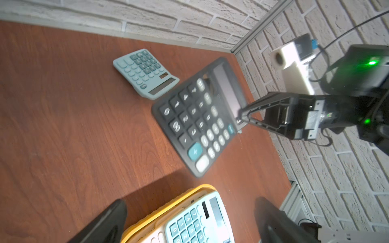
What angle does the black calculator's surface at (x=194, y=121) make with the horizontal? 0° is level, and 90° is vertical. 12 degrees
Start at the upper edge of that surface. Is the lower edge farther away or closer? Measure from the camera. closer
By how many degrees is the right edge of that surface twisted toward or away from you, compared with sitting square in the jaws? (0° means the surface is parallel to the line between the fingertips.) away from me by 39 degrees
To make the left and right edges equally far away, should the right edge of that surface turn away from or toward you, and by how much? turn it toward me by 40 degrees
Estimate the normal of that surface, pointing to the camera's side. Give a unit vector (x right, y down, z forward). [0.64, -0.14, -0.76]
